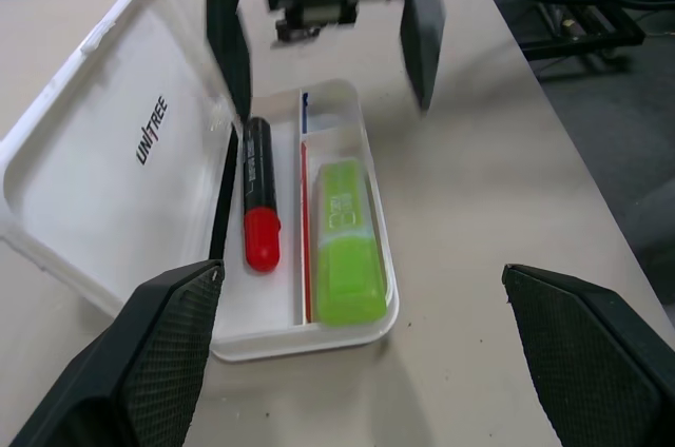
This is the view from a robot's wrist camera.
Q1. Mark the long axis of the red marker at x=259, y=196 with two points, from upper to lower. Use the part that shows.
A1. x=255, y=117 and x=263, y=272

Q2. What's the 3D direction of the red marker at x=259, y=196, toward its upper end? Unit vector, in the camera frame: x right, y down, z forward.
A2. [-0.15, -0.73, 0.67]

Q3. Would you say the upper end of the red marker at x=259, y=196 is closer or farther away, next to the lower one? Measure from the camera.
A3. Farther away

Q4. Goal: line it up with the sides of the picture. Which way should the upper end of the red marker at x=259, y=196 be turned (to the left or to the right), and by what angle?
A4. Turn it right by 3 degrees

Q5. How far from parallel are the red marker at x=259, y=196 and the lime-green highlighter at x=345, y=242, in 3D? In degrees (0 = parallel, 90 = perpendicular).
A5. 9 degrees

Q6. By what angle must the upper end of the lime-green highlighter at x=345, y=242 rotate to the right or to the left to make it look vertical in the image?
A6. Turn it right by 4 degrees

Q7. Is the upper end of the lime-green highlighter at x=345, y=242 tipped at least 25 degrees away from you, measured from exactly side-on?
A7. Yes

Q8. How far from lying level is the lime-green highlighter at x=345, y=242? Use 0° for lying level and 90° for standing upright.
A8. 5 degrees

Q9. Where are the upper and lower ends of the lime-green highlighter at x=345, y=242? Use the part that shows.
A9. x=340, y=160 and x=351, y=324

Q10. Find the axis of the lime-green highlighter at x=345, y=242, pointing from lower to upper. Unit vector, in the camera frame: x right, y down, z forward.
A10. [-0.03, -0.67, 0.75]

